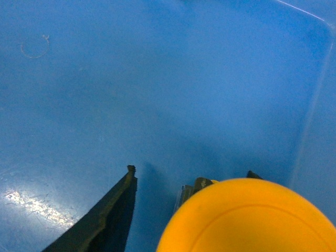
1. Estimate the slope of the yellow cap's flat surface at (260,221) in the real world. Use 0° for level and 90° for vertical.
22°.
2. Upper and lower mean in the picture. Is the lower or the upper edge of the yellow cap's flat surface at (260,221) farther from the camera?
The upper edge.
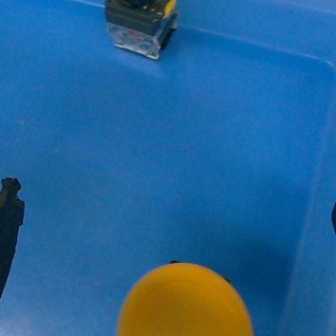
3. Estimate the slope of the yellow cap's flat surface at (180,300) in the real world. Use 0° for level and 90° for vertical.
6°.
